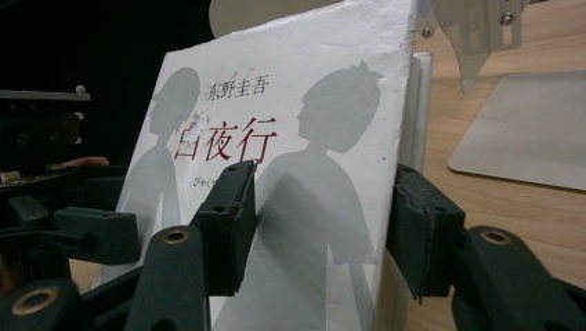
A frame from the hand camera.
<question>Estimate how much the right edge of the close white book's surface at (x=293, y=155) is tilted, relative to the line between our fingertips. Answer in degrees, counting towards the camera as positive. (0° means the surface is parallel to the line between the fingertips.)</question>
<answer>33</answer>
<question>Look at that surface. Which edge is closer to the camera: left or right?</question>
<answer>right</answer>
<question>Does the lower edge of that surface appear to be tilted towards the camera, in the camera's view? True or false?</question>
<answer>true</answer>
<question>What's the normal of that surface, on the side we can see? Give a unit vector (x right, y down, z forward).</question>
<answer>[-0.54, -0.23, -0.81]</answer>
